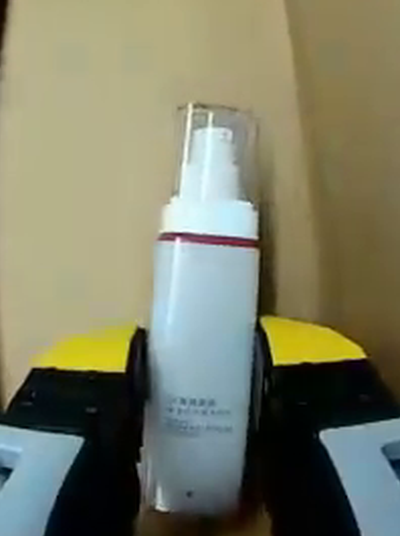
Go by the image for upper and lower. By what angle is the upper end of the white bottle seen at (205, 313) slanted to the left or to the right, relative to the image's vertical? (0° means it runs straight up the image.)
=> to the right by 4°
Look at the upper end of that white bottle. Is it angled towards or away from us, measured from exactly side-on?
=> away from us
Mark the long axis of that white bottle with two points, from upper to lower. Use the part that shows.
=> (219, 105) and (189, 515)
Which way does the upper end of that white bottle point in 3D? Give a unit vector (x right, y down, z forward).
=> [0.07, -0.97, 0.22]
